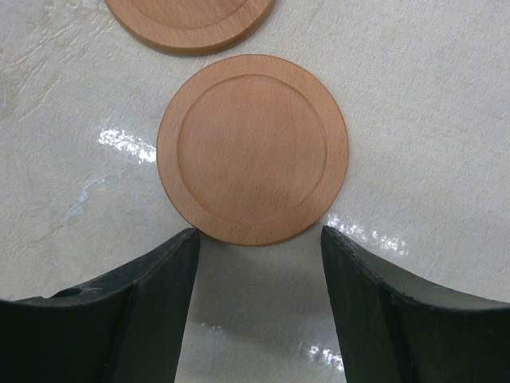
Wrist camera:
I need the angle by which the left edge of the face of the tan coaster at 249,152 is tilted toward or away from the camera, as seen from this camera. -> Away by 2 degrees
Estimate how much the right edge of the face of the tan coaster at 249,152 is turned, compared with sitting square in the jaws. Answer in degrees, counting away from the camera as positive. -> 0
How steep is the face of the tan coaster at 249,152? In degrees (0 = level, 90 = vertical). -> 1 degree
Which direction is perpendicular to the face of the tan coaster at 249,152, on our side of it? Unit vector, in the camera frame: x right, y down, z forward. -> (-0.02, -0.04, -1.00)
